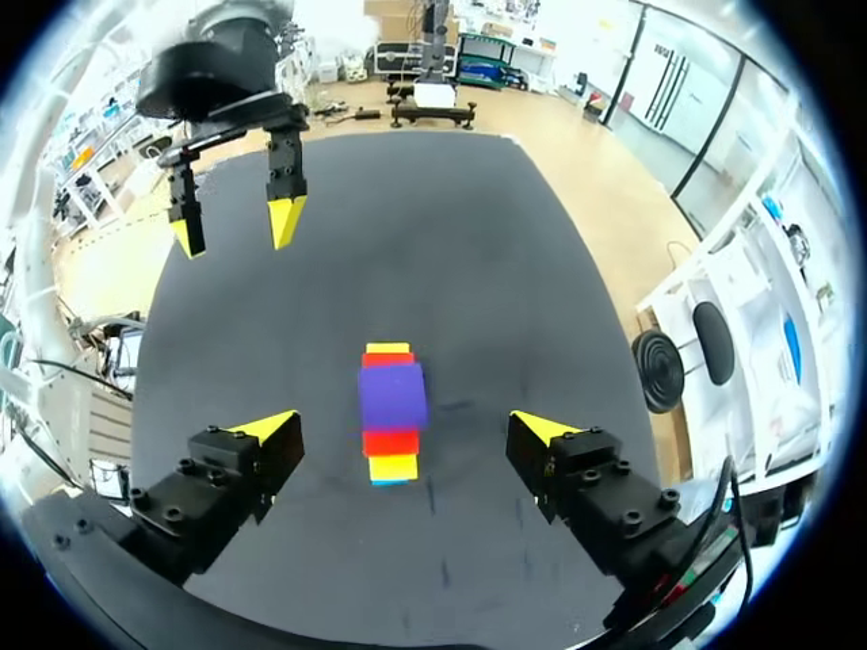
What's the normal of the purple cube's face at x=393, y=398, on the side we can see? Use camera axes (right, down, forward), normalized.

x=0.13, y=-0.41, z=-0.90

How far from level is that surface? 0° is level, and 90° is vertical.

2°

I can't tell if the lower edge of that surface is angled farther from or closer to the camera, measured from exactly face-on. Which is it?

closer

